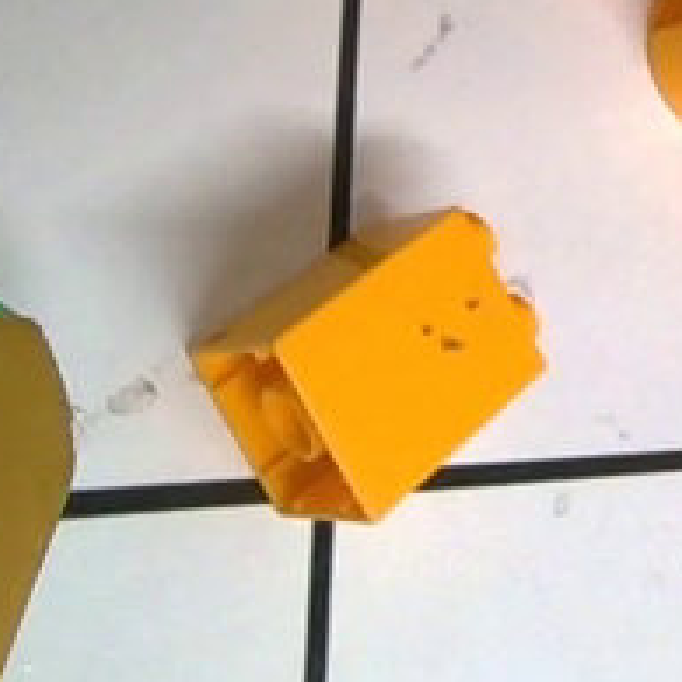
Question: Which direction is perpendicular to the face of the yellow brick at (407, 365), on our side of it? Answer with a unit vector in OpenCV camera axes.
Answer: [0.45, -0.04, -0.89]

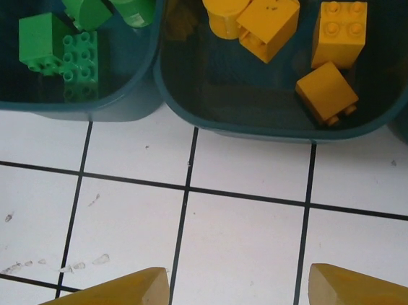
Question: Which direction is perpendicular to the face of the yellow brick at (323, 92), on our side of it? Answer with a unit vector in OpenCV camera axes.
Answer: [-0.23, -0.18, -0.96]

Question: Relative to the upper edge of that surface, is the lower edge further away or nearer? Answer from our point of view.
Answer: nearer

